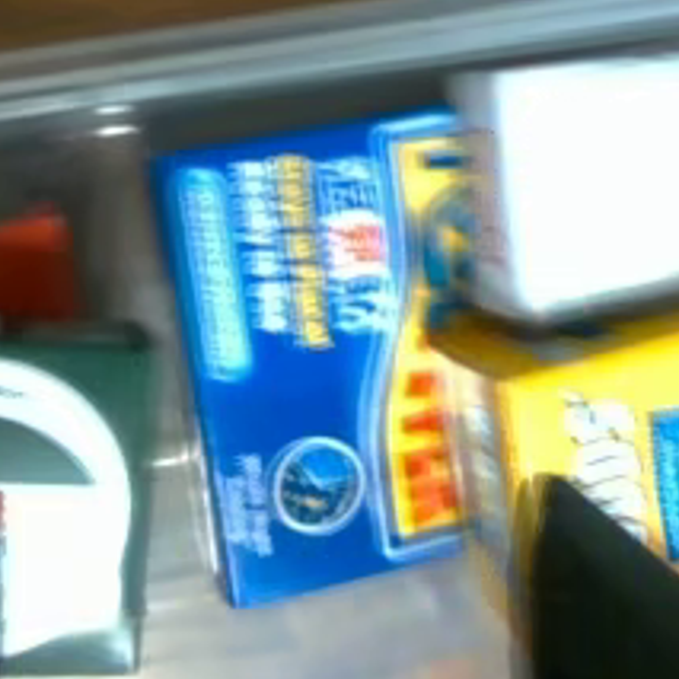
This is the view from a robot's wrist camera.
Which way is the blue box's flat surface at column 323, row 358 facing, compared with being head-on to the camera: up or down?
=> down
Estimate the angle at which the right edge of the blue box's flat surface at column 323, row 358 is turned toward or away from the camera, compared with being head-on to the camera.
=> away by 18 degrees
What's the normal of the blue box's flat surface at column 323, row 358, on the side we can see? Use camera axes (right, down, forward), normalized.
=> (0.32, 0.22, -0.92)
